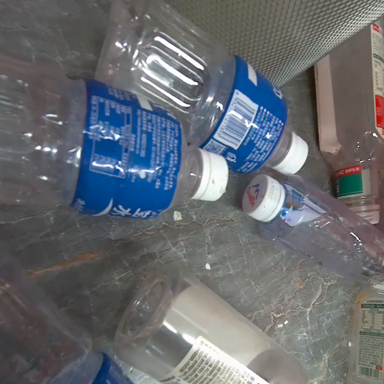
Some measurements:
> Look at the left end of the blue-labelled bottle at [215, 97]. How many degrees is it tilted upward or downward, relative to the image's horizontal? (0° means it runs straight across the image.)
38 degrees up
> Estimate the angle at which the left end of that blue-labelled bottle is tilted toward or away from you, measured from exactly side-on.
20 degrees toward
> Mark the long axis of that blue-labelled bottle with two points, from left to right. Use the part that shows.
[109, 14] and [301, 166]
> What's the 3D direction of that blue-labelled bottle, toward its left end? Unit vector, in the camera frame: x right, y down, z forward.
x=-0.83, y=-0.41, z=-0.37
